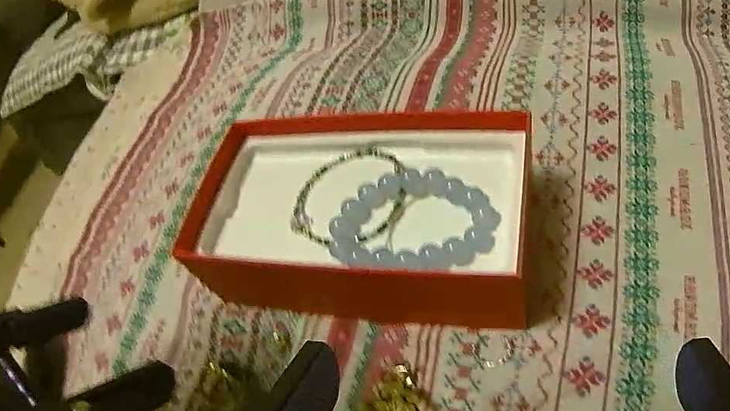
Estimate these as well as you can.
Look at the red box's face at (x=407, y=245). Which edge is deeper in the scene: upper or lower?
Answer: upper
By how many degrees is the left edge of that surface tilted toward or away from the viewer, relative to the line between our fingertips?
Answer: 6° away
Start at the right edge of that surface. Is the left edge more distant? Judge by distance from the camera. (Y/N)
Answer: Y
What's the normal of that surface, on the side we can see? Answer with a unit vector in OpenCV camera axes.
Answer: (-0.33, -0.59, -0.73)
